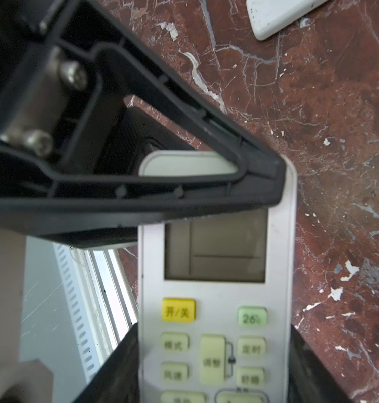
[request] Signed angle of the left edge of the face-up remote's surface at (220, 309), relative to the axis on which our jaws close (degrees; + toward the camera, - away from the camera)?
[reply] -4
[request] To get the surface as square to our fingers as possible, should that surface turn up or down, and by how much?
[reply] Turn it down by 26°
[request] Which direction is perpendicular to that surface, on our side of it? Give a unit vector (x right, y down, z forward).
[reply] (-0.15, 0.00, -0.99)
